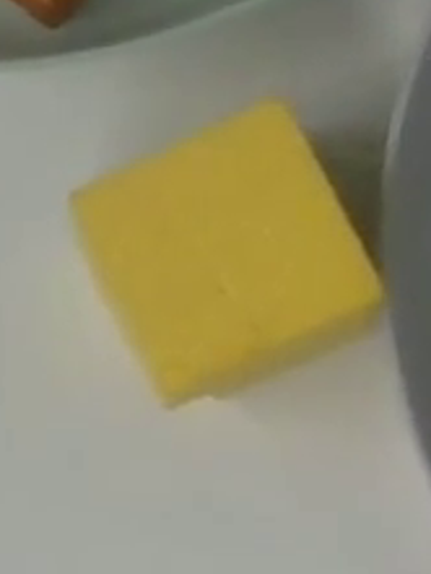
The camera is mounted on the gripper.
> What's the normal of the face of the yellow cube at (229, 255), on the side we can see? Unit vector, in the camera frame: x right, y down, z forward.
[-0.01, -0.17, -0.99]
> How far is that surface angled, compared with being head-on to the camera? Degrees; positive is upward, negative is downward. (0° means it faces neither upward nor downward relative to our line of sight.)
11
